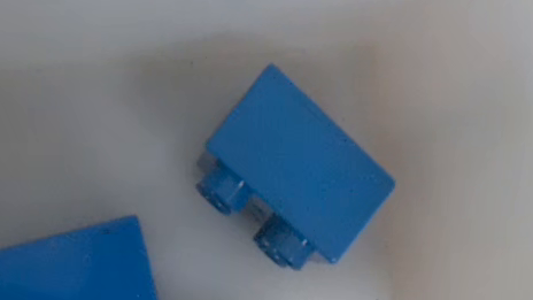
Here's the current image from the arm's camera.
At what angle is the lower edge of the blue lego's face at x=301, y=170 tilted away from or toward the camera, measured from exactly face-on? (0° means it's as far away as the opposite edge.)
Toward the camera by 4 deg
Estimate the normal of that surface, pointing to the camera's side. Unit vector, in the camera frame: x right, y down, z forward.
(0.07, -0.10, -0.99)
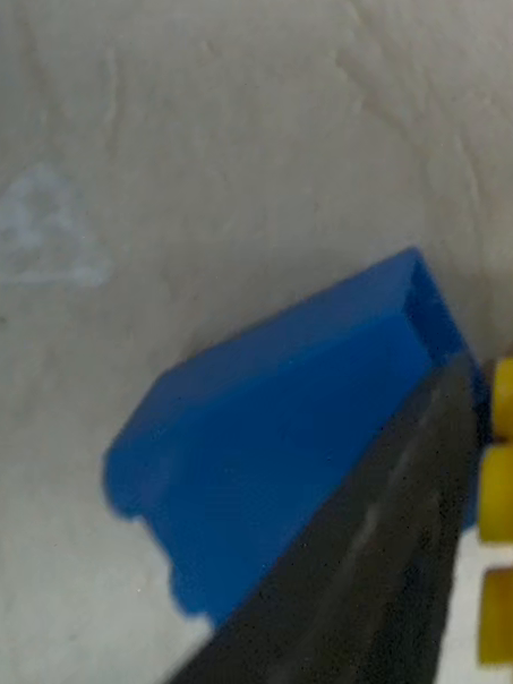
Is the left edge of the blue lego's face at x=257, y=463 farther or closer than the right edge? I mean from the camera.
Farther
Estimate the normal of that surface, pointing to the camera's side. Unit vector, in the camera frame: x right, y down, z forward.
(-0.32, 0.51, -0.80)
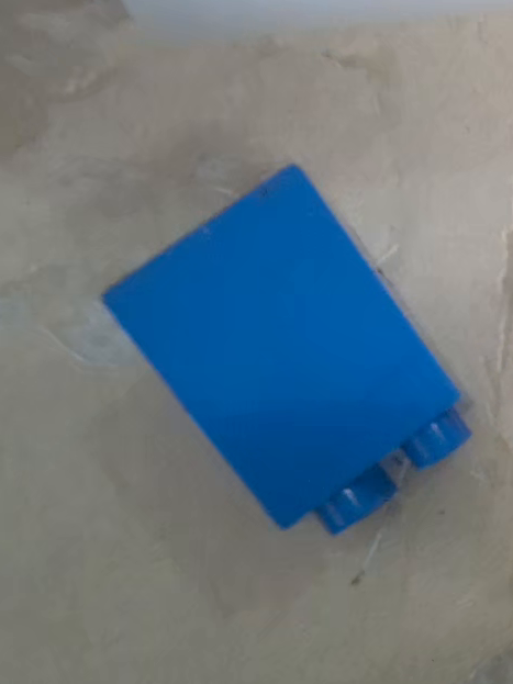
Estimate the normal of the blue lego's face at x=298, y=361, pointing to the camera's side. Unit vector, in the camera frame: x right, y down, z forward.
(-0.32, -0.08, -0.94)
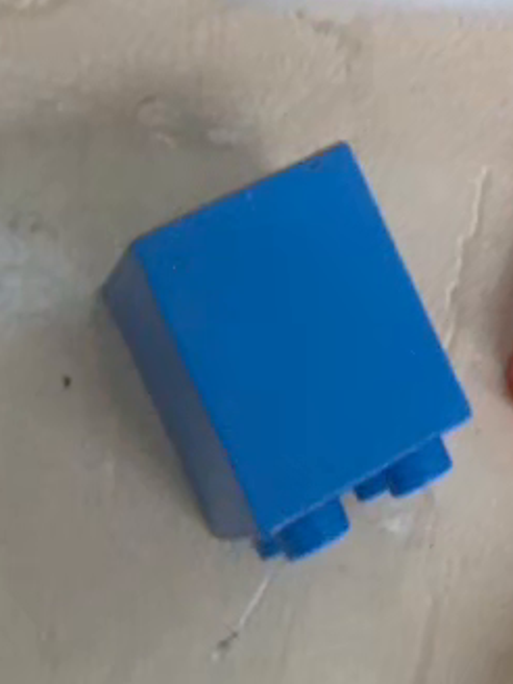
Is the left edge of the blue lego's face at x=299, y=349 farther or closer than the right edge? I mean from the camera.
Closer
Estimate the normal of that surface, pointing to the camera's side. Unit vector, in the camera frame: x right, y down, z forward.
(0.20, -0.13, -0.97)
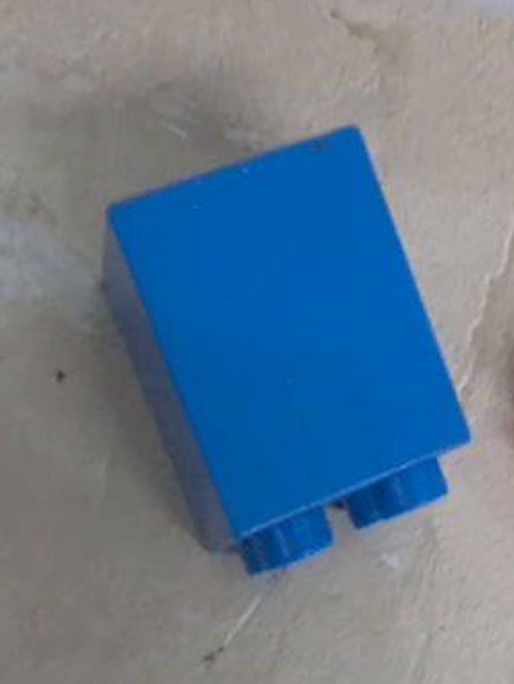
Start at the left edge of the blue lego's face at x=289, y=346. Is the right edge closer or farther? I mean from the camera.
Farther
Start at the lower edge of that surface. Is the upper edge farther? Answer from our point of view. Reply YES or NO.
YES
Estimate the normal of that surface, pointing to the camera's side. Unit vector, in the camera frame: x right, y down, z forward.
(0.12, -0.20, -0.97)
